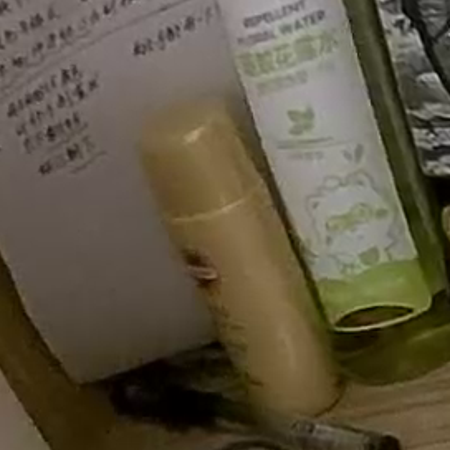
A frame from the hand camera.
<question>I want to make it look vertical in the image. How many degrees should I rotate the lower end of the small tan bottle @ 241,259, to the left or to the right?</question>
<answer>turn it left by 23 degrees</answer>
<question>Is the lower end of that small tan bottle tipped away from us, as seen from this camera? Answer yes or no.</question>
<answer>yes</answer>
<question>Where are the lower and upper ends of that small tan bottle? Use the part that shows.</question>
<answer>314,416 and 180,99</answer>
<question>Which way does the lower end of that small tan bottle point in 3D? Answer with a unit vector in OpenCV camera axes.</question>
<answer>x=0.42, y=0.84, z=0.33</answer>
